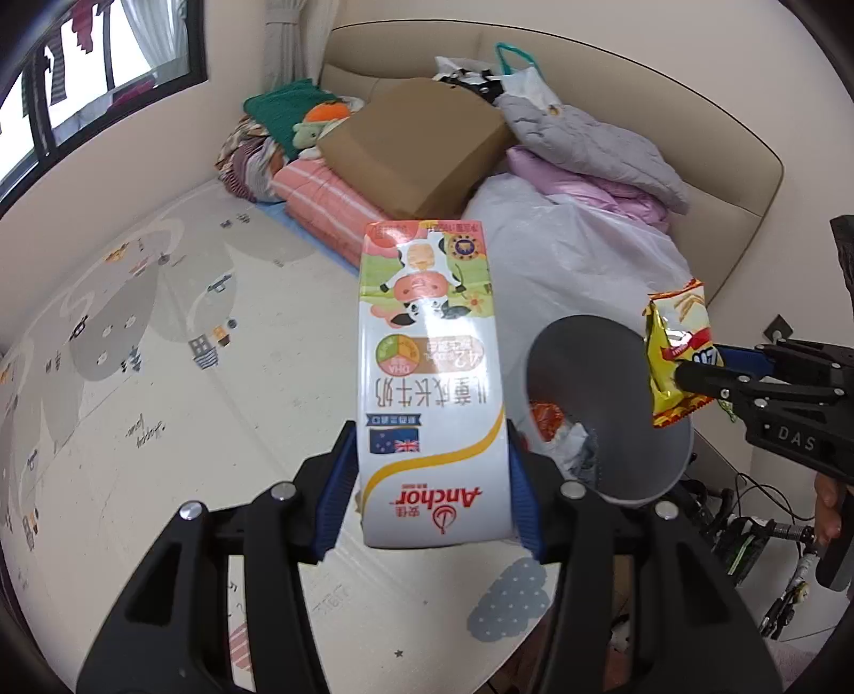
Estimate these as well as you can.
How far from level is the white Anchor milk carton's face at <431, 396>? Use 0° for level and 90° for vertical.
18°.

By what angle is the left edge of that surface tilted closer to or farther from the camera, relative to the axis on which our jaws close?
Closer by 1°.

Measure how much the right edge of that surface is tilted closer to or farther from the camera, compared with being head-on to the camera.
Farther by 2°.

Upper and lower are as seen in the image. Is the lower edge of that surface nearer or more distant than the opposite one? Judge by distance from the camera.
Nearer.

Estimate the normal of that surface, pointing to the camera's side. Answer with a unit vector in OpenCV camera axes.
[0.02, -0.32, -0.95]

